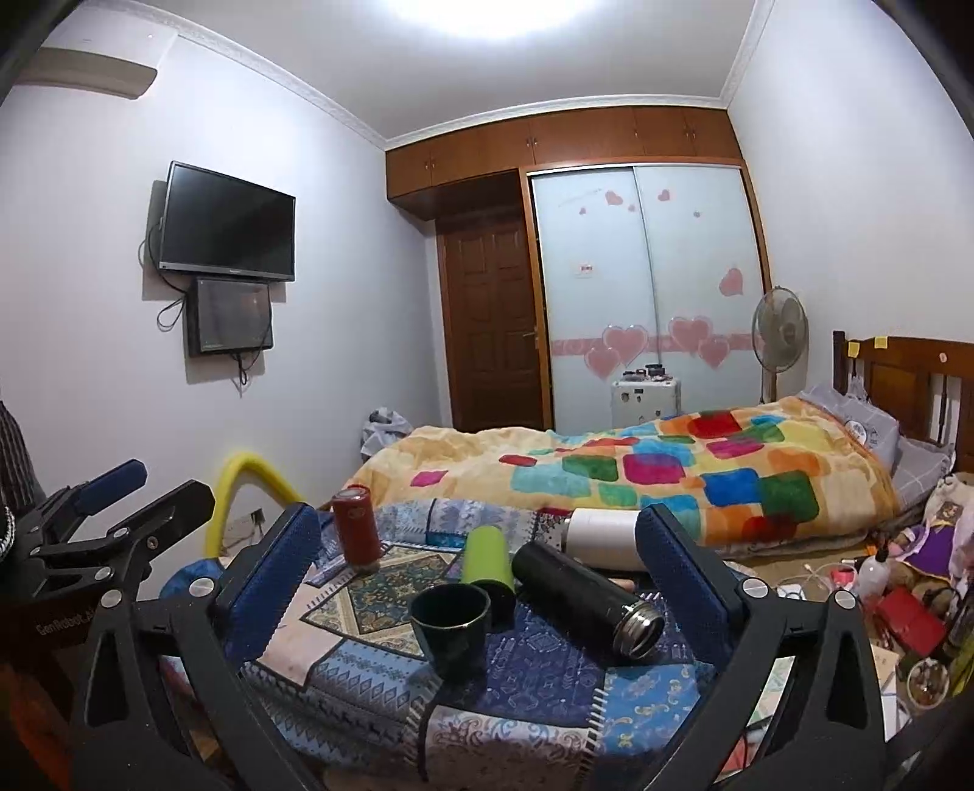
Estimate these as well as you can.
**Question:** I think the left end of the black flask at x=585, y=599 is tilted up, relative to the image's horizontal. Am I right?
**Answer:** yes

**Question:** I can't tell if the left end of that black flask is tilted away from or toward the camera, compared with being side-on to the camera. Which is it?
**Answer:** away

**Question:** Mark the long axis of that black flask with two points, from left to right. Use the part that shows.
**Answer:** x=517, y=552 and x=655, y=643

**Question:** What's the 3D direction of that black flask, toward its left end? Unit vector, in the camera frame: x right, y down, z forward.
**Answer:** [-0.48, -0.06, 0.88]

